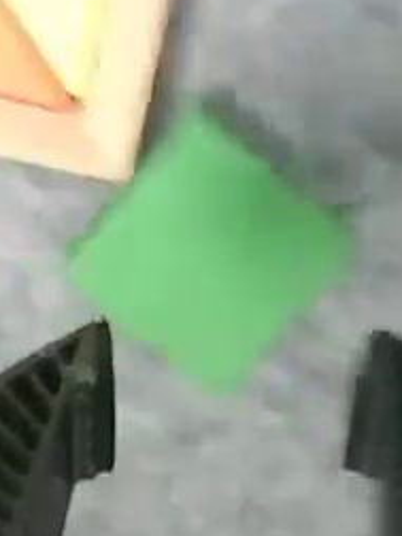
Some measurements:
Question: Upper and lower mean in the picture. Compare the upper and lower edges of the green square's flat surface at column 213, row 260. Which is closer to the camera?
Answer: Upper

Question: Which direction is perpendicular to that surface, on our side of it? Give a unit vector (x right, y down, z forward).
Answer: [0.02, 0.36, -0.93]

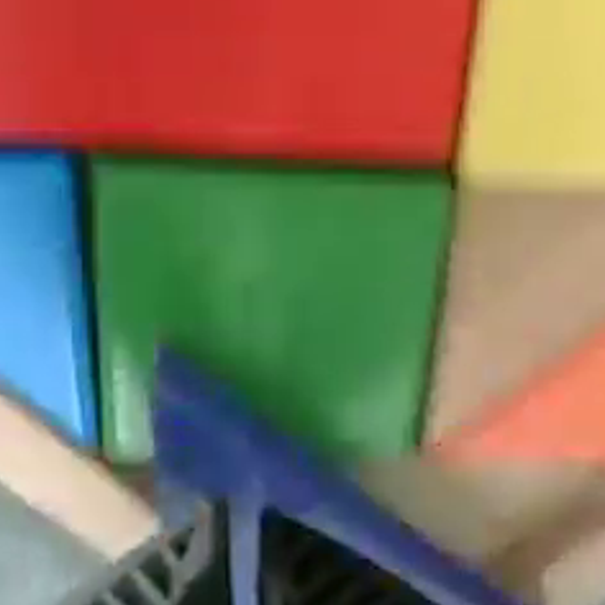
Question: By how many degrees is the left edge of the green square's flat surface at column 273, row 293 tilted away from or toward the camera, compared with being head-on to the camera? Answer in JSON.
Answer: {"direction": "away", "degrees": 2}

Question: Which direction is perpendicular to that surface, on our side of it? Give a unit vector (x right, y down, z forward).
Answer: [-0.01, 0.55, -0.83]

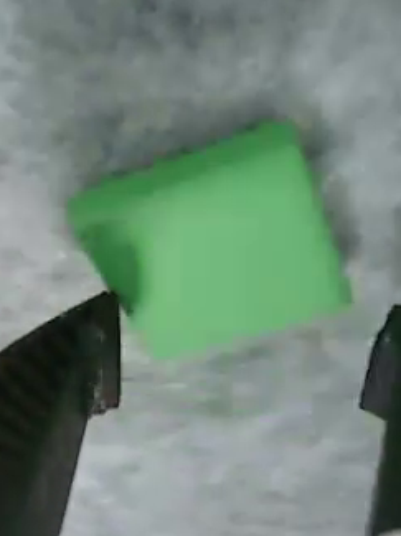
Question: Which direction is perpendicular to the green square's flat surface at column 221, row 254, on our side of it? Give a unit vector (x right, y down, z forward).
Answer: [0.00, 0.62, -0.78]

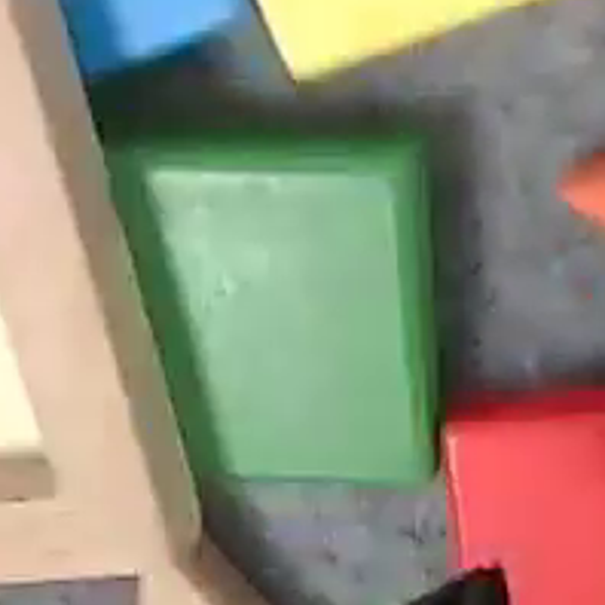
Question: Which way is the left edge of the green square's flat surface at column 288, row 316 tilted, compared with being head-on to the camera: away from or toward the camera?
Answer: Away

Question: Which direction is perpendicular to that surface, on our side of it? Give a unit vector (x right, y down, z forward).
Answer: [-0.21, 0.38, -0.90]

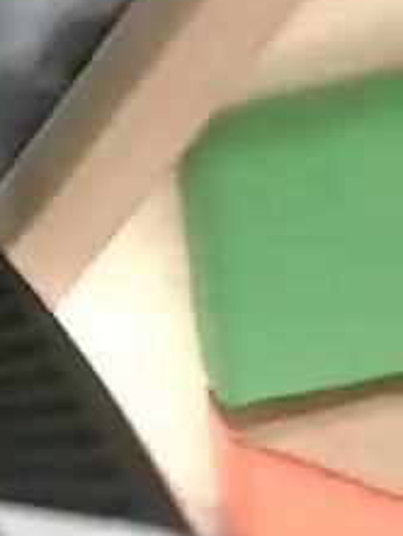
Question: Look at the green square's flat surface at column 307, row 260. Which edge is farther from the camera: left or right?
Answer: Right

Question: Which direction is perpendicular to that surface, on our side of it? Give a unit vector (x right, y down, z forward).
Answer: [0.25, 0.59, -0.77]

